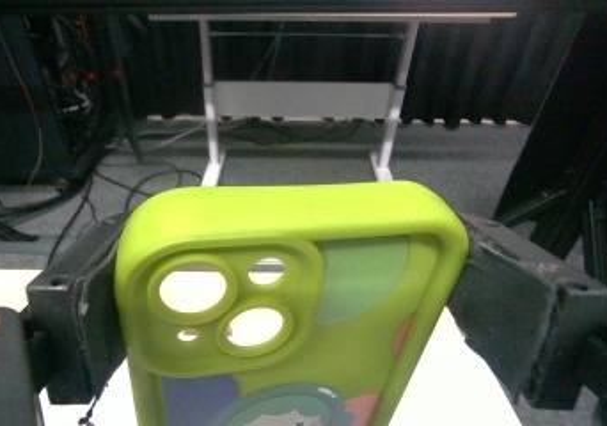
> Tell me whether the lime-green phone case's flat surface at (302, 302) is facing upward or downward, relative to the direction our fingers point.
downward
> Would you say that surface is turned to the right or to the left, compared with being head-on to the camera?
to the right
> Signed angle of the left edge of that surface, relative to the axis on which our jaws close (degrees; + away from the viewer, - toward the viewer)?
-9
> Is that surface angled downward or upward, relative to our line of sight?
downward
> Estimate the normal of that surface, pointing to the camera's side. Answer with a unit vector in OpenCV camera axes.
[0.28, 0.47, -0.84]
